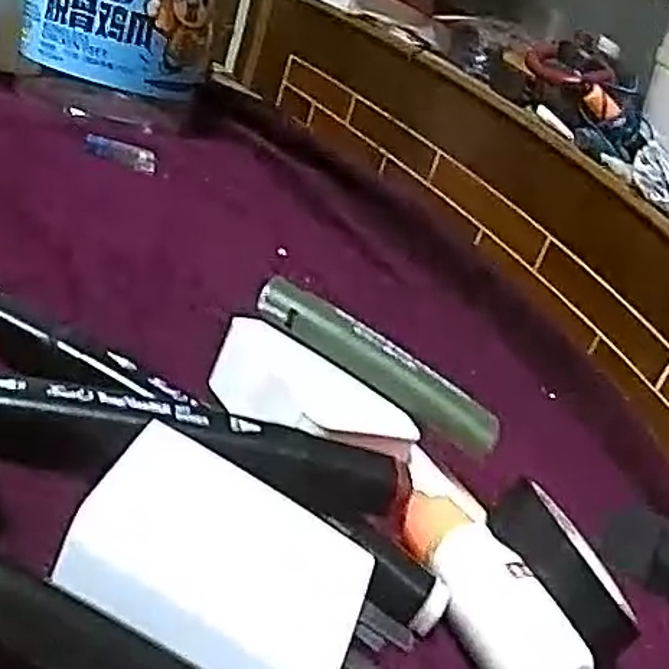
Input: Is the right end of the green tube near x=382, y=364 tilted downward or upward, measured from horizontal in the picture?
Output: downward
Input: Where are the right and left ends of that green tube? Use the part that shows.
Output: x=495, y=450 and x=262, y=287
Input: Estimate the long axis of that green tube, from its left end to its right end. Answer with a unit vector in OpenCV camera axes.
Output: (0.86, 0.51, -0.04)
